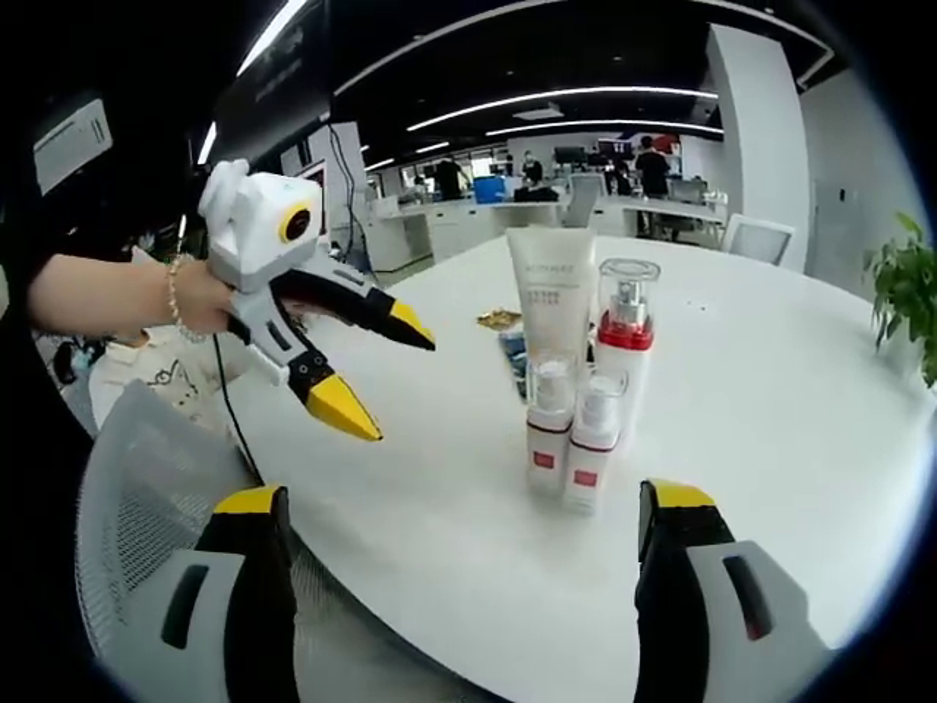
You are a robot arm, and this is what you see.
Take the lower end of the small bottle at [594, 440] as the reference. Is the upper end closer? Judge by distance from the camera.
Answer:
yep
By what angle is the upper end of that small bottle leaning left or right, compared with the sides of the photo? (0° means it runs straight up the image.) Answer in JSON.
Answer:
{"direction": "right", "degrees": 11}
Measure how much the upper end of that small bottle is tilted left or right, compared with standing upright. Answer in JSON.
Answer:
{"direction": "none", "degrees": 0}
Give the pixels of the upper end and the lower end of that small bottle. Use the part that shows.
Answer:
[606, 369] and [577, 511]
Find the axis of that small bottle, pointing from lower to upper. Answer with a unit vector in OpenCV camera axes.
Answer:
x=-0.09, y=-0.90, z=-0.42
